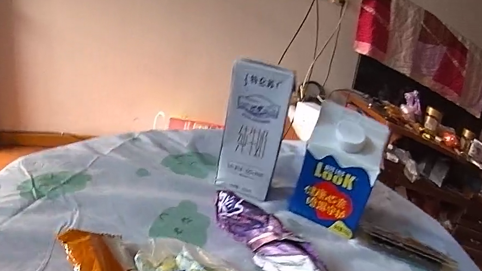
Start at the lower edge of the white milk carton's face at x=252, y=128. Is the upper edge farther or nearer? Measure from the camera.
Nearer.
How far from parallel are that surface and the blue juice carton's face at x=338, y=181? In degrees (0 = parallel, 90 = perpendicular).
8 deg.
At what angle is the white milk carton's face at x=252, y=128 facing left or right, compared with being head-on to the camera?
9 deg left.
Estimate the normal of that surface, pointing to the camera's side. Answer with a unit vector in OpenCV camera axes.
x=-0.18, y=0.28, z=-0.94
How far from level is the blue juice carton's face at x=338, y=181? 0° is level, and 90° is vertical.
87 deg.
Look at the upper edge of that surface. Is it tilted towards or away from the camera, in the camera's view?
Towards.
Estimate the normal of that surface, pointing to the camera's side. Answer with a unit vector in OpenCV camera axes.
x=-0.31, y=0.22, z=-0.93
